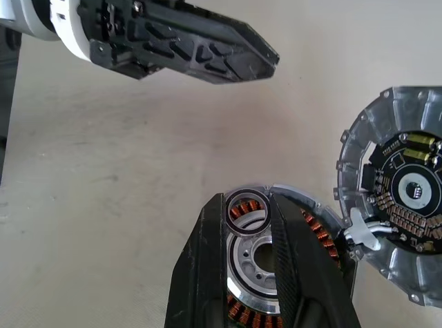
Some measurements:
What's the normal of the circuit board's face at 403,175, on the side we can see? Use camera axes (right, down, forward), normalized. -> (-0.96, 0.09, -0.27)
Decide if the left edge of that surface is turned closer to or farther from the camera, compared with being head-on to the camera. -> farther
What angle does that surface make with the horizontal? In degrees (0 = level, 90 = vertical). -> 79°
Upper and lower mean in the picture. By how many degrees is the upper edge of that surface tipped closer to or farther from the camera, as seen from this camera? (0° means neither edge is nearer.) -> 8° closer
